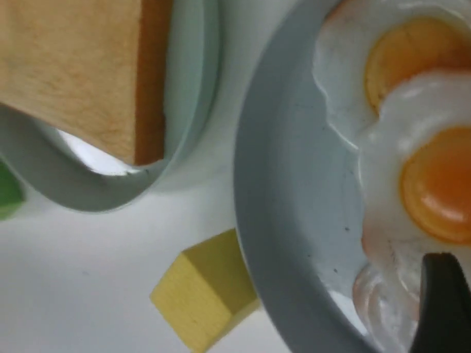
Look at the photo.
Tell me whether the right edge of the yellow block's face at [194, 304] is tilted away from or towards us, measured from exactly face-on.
Towards us.

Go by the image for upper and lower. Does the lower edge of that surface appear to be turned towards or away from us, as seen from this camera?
Away from us.

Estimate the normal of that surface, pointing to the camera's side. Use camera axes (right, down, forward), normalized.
x=-0.63, y=0.19, z=-0.75

